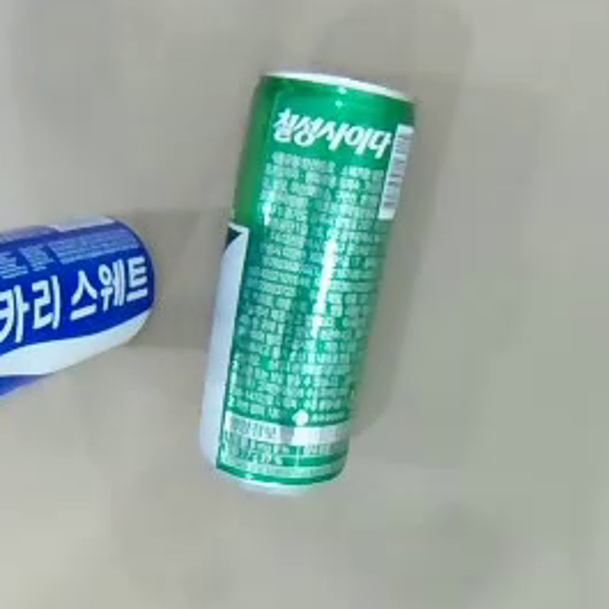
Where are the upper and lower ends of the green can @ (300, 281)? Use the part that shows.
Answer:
(340, 77) and (269, 487)
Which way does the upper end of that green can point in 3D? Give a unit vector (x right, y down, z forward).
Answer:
(0.16, -0.97, -0.19)
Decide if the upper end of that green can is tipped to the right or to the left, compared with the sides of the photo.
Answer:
right
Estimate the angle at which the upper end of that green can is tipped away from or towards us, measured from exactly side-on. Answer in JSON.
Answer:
{"direction": "towards", "degrees": 10}
